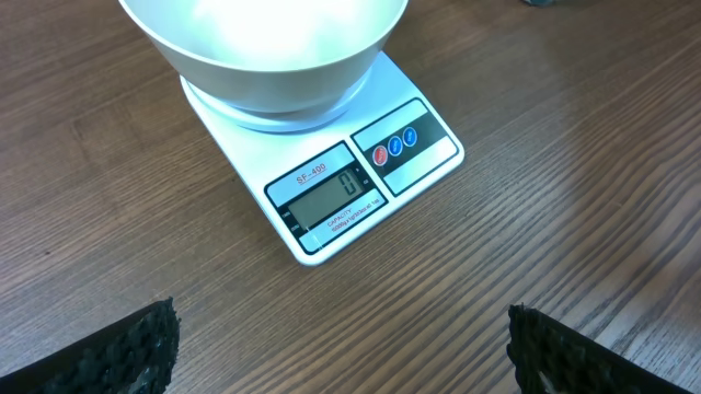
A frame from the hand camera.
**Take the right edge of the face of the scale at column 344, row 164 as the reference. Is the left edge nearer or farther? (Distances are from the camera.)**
nearer

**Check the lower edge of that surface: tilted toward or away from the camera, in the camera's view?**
toward the camera

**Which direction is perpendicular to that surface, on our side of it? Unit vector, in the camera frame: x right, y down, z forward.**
x=0.17, y=-0.29, z=-0.94

